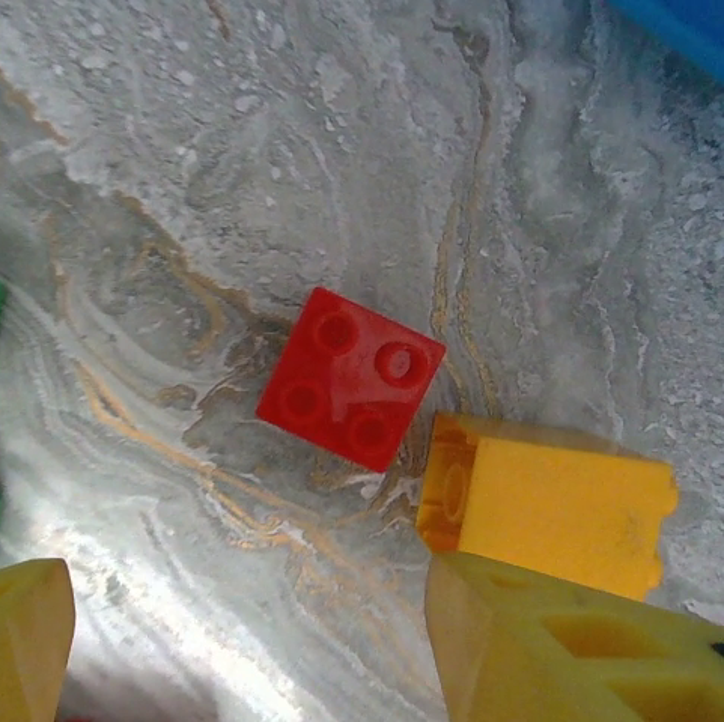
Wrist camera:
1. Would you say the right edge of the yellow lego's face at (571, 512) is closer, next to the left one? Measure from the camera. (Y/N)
N
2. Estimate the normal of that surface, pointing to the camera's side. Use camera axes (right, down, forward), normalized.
x=0.15, y=0.06, z=-0.99
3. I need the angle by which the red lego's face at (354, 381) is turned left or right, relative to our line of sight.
5° right
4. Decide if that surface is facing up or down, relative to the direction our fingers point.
up
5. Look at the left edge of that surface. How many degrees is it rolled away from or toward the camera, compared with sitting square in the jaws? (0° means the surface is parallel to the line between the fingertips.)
5° away
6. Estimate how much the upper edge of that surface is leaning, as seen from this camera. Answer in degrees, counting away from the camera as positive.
-6
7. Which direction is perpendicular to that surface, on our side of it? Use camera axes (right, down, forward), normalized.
x=0.10, y=0.07, z=-0.99
